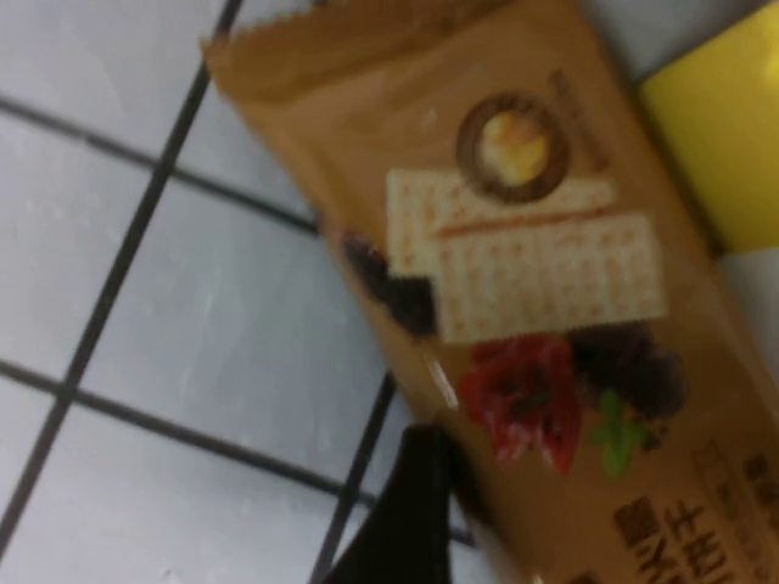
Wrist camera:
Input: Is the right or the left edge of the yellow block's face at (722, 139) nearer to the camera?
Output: The right edge.
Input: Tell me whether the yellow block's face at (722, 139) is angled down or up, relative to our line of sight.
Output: Down.
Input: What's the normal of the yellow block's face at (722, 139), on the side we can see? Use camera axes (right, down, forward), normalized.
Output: [-0.80, 0.44, -0.40]
